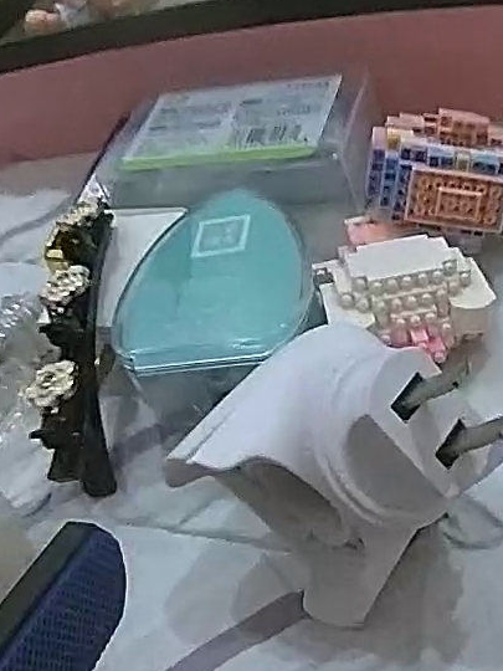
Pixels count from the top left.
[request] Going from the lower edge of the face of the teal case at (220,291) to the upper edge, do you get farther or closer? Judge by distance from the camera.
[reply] farther
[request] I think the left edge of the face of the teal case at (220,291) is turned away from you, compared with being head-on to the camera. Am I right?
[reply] yes
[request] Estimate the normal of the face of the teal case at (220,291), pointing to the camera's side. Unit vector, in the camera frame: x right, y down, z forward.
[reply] [-0.27, -0.66, -0.70]
